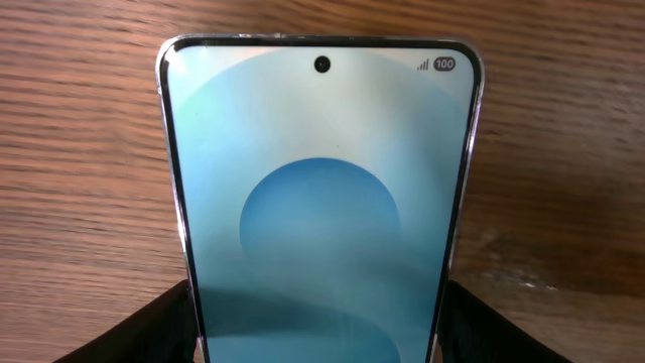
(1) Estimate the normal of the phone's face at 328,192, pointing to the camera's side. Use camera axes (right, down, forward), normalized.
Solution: (0.03, 0.34, -0.94)
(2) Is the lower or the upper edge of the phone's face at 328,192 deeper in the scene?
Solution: The lower edge
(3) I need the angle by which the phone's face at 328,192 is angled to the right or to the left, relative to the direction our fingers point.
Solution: To the right by 2 deg
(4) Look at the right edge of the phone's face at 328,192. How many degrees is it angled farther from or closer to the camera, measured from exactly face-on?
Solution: Farther from the camera by 3 deg
